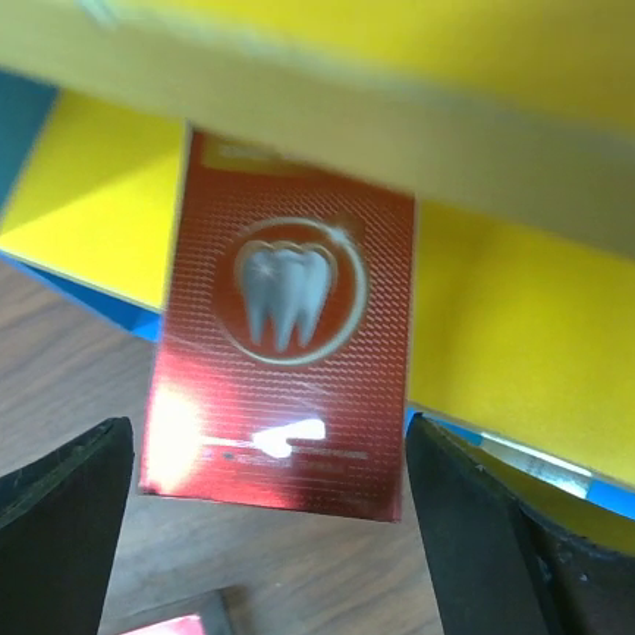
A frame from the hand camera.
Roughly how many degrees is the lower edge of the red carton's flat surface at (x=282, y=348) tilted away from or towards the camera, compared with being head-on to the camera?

6° towards

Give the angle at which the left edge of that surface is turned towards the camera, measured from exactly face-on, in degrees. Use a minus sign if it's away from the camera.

-3

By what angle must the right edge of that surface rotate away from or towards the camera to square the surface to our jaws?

turn it 4° away from the camera

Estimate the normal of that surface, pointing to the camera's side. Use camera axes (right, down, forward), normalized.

[0.00, -0.15, -0.99]

